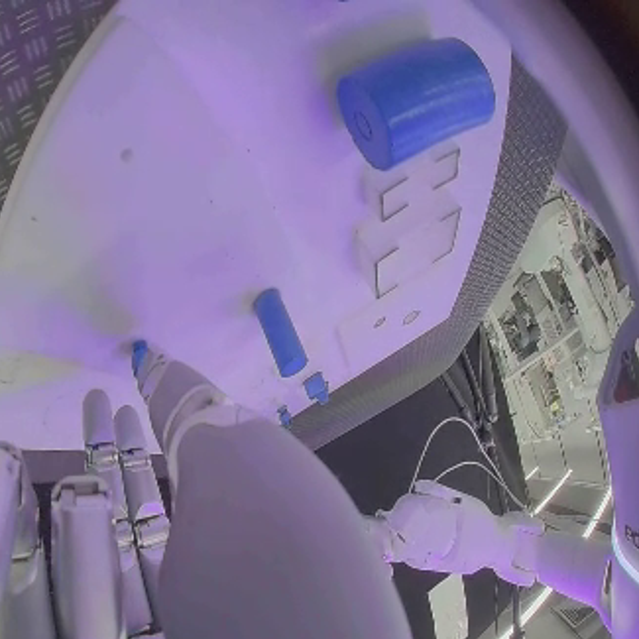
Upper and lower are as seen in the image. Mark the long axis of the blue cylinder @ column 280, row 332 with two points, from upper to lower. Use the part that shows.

column 262, row 292 and column 297, row 372

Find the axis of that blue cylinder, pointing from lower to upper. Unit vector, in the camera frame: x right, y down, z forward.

[-0.45, -0.75, 0.48]

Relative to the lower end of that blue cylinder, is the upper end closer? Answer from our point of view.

No.

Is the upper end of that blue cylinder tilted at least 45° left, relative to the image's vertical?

No.

